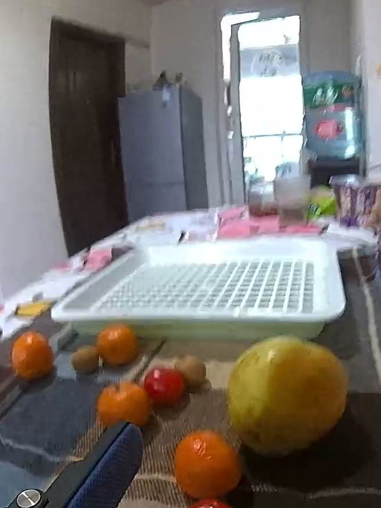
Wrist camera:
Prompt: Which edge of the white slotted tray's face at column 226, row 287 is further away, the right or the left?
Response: Left.

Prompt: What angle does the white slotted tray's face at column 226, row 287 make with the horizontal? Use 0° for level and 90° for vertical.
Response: 2°.

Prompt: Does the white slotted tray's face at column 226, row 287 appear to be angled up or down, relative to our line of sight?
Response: Up.

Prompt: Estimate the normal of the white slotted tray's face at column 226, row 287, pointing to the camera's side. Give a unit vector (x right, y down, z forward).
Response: [-0.14, -0.95, -0.29]

